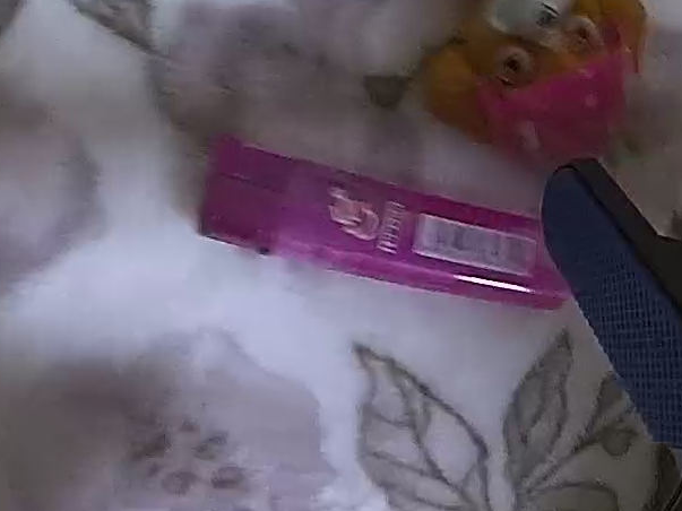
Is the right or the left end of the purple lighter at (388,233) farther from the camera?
right
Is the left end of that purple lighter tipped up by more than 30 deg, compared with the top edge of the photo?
no
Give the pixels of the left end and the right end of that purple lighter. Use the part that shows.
(201,180) and (577,274)
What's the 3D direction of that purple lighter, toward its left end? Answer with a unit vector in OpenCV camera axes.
(-0.93, -0.26, -0.26)
